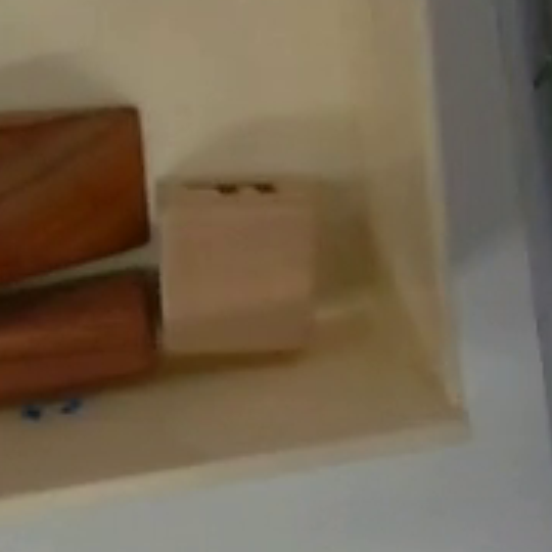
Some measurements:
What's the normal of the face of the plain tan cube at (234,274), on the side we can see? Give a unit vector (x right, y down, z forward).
(0.11, 0.18, -0.98)
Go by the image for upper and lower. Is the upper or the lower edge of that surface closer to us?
the upper edge
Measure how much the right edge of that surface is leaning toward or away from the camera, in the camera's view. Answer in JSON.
{"direction": "away", "degrees": 4}
